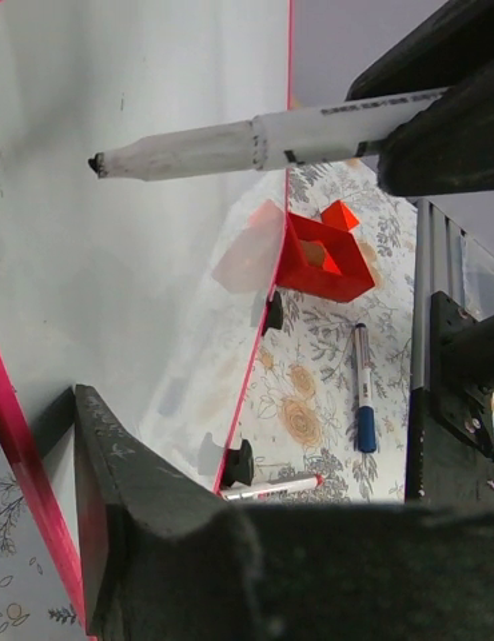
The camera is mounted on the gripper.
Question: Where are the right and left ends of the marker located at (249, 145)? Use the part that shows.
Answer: (444, 116) and (89, 169)

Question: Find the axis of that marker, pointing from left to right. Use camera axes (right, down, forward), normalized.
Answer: [0.96, -0.13, 0.25]

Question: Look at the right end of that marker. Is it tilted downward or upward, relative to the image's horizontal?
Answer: Up.

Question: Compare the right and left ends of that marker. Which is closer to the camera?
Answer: Left.

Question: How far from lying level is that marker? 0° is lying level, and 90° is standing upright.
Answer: 34 deg.

